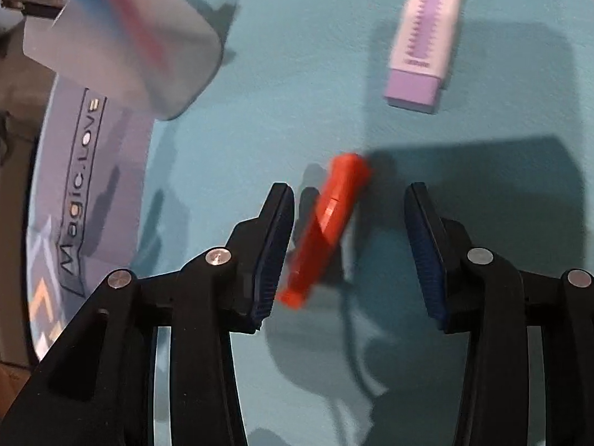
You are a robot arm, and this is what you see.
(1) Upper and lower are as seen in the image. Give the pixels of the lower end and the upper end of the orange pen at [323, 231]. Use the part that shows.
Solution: [288, 306] and [358, 155]
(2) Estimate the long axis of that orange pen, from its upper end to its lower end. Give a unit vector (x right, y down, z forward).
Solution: (-0.41, 0.90, 0.16)
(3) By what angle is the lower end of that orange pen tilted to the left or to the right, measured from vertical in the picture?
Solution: Left by 25°
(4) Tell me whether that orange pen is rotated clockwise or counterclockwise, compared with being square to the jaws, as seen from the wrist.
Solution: CW
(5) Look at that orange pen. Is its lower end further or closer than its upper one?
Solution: Further
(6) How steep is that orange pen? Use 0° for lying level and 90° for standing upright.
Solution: 0°
